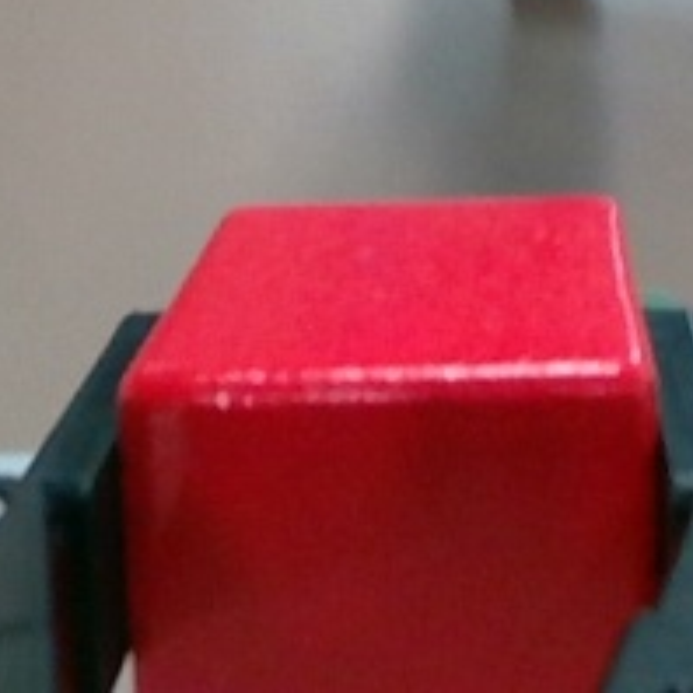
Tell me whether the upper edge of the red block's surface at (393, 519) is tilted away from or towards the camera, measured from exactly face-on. towards the camera
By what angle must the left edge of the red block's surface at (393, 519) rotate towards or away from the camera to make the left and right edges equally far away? turn it 7° towards the camera
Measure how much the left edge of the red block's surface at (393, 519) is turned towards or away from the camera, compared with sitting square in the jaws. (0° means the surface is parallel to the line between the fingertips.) 2° away from the camera
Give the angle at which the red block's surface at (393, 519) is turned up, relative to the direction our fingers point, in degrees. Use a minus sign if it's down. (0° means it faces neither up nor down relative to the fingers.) 1
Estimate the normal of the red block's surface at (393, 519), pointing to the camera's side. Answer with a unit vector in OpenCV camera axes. x=-0.15, y=0.39, z=-0.91
